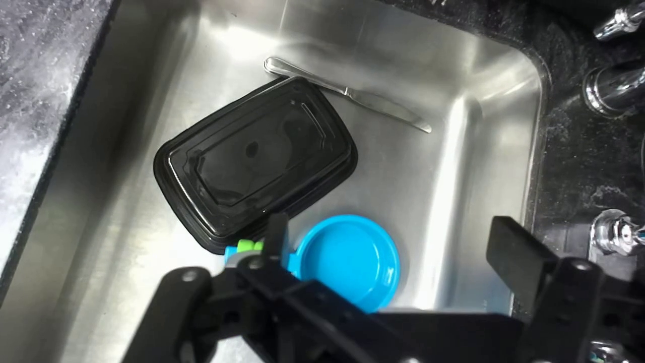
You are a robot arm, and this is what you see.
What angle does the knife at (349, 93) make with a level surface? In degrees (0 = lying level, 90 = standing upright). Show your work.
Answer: Ends: left (265, 59); right (433, 126)
Axis, right to left (right, down, forward): x=-0.93, y=-0.32, z=-0.20
Up: x=0.18, y=-0.11, z=-0.98
Result: 4°
